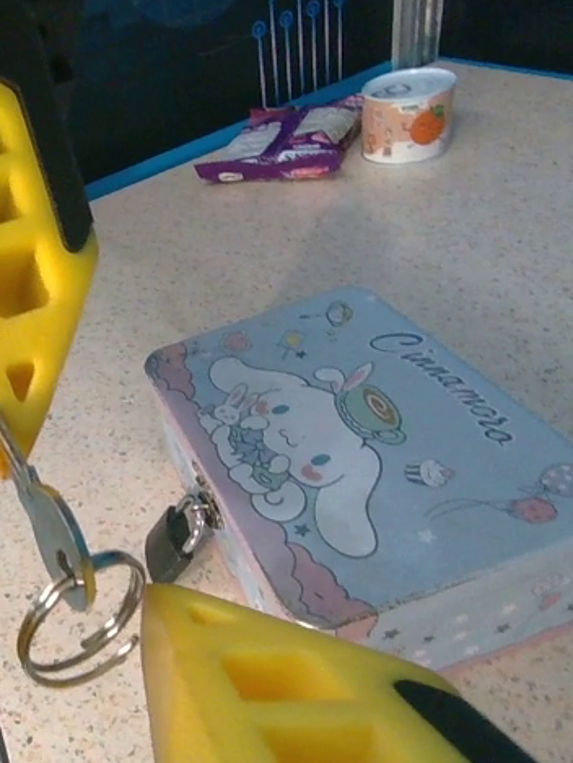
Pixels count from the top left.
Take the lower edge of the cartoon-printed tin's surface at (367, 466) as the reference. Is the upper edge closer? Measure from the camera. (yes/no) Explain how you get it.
Normal (right, down, forward): x=-0.04, y=-0.75, z=-0.66
Result: no
